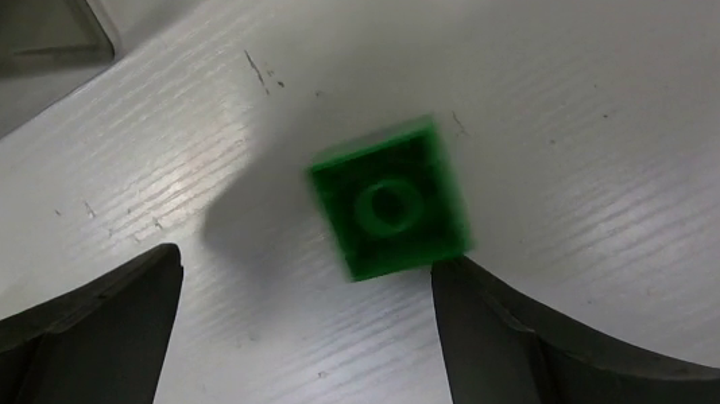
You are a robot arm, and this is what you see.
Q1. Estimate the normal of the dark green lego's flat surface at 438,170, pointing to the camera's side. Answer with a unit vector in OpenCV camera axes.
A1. [-0.15, 0.17, -0.97]

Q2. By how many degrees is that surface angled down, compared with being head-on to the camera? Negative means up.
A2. 7

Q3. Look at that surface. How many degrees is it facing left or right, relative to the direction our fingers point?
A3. Left by 16°.

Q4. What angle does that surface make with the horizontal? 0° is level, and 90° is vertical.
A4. 8°.

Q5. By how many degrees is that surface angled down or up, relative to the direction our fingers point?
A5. Up by 41°.

